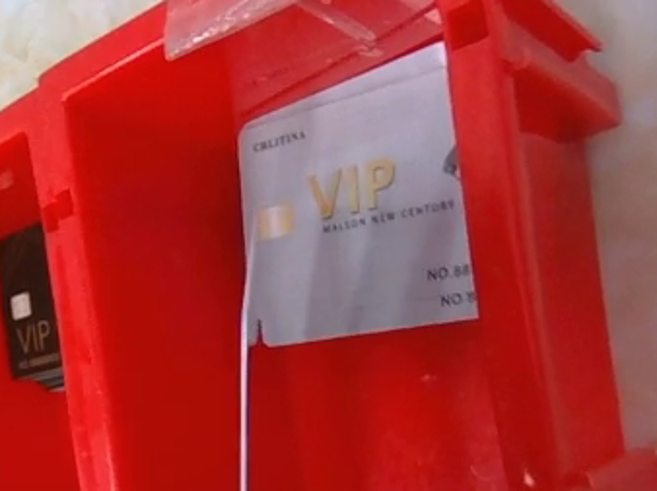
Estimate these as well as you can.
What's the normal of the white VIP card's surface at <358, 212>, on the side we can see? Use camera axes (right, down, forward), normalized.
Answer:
[-0.58, -0.05, -0.81]
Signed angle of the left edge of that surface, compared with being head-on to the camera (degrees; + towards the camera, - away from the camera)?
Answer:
-34
